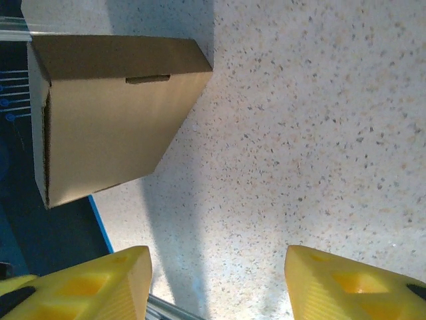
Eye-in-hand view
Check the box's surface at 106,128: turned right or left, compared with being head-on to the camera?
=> right
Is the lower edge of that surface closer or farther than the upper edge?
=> farther
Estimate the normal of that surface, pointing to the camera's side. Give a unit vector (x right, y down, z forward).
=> (0.55, 0.80, -0.26)
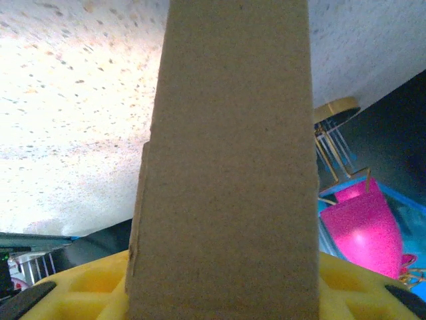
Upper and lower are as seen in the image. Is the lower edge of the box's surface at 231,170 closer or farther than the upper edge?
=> closer
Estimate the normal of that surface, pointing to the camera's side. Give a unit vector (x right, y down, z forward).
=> (-0.02, -0.19, -0.98)
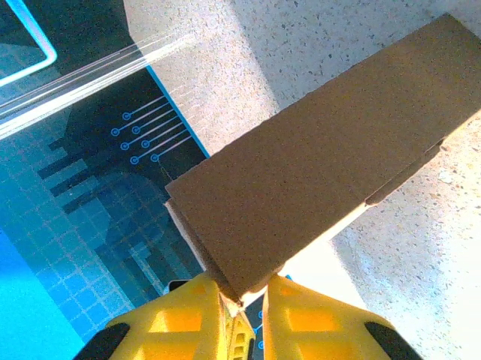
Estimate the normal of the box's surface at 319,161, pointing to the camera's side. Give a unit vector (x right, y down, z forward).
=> (0.01, -0.37, -0.93)
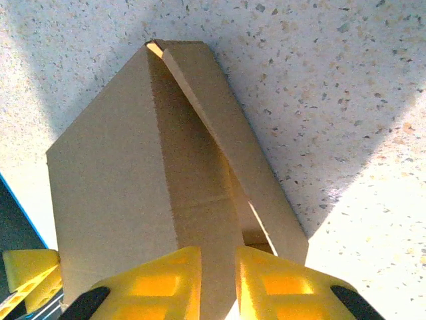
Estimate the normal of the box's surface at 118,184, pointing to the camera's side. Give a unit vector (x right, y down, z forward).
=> (-0.67, 0.07, -0.74)
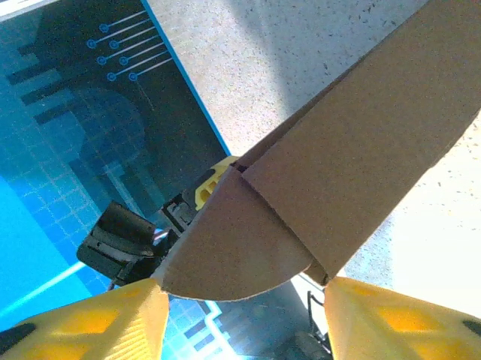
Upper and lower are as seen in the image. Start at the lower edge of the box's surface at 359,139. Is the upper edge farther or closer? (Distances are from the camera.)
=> farther
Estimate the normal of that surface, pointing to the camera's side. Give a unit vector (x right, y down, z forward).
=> (0.23, -0.10, -0.97)
